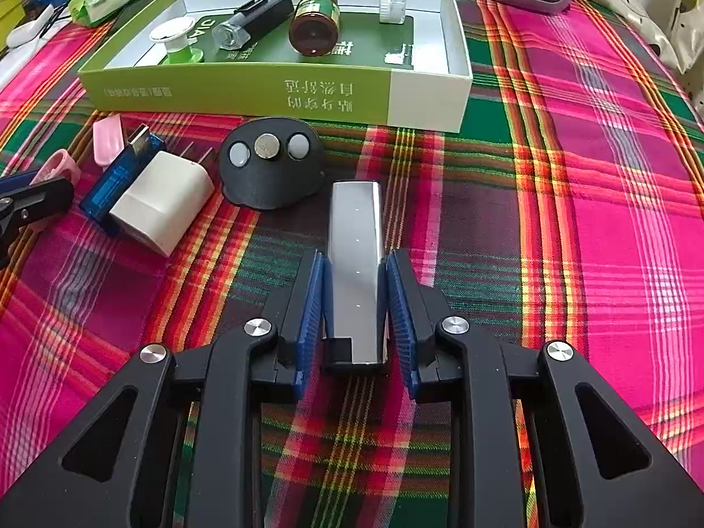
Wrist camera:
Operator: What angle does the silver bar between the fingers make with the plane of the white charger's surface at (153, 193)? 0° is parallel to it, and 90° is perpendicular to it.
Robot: 5 deg.
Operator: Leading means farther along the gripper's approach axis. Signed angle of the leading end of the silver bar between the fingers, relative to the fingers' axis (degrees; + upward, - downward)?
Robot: 41
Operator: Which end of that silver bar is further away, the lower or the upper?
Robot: The upper end.
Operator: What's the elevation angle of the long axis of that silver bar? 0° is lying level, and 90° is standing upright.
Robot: 4 deg.
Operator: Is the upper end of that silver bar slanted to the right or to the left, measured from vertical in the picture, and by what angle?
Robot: 1 deg to the right.
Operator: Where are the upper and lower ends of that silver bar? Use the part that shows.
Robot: (357, 181) and (353, 369)
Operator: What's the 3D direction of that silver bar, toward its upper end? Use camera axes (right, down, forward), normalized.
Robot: (0.02, -0.94, 0.34)
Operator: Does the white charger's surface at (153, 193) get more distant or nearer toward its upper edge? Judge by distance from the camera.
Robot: More distant.
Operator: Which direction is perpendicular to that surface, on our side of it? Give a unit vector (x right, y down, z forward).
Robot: (-0.02, -0.42, -0.91)
